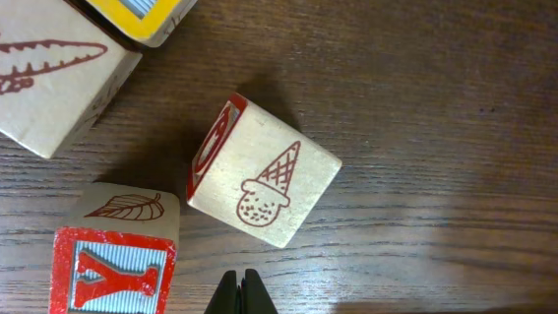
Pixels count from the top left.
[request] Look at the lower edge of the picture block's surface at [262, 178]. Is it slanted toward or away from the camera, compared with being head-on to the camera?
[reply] away
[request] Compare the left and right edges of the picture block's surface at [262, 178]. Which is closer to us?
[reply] left
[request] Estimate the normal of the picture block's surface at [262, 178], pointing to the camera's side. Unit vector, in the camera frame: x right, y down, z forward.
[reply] x=0.26, y=0.28, z=-0.92
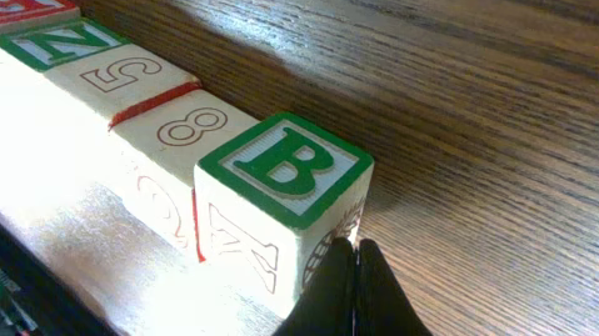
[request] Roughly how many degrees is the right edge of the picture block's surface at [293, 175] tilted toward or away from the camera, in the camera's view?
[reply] 4° away
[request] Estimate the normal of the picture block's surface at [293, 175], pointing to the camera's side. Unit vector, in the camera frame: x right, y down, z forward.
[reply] x=0.06, y=-0.72, z=-0.70
